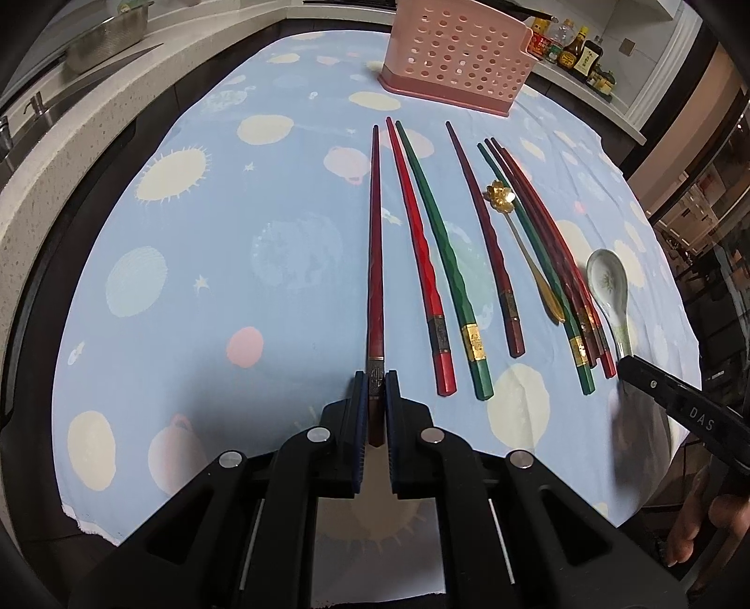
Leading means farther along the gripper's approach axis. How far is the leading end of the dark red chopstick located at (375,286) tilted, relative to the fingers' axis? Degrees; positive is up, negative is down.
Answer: 49
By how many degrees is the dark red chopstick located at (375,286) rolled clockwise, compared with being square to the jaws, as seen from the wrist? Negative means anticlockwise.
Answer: 0
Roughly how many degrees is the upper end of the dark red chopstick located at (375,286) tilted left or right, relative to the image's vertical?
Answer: 0 degrees
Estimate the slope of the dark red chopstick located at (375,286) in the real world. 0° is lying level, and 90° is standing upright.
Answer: 0 degrees
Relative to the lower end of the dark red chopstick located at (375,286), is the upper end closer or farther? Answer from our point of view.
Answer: farther
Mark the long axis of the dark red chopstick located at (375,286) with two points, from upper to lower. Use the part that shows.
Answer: (375,126) and (374,446)
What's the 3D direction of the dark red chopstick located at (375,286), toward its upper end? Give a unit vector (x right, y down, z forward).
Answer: x=0.00, y=-0.90, z=0.44
